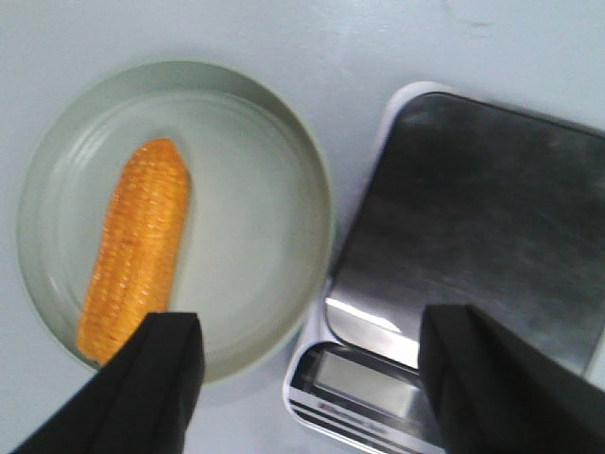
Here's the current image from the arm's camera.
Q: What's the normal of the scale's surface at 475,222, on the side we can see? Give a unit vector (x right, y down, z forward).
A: [-0.14, 0.04, -0.99]
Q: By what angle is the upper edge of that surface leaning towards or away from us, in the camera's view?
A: 2° towards
